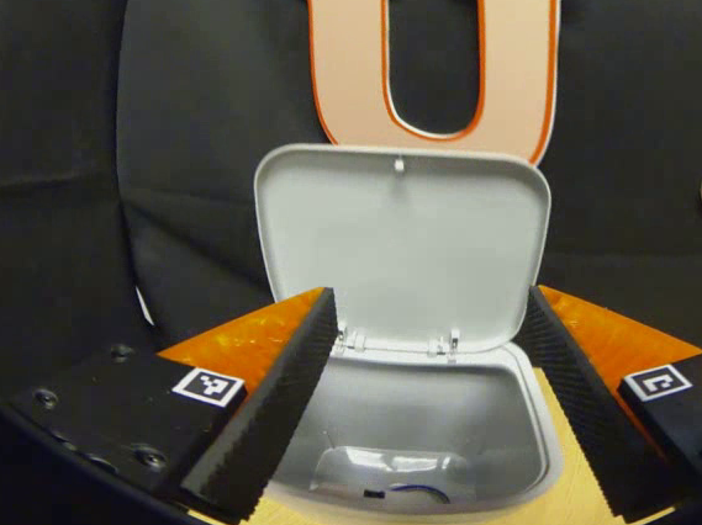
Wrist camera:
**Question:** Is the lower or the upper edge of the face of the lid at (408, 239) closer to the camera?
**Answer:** The upper edge

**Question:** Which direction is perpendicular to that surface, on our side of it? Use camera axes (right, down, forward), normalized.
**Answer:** (-0.22, 0.56, -0.80)

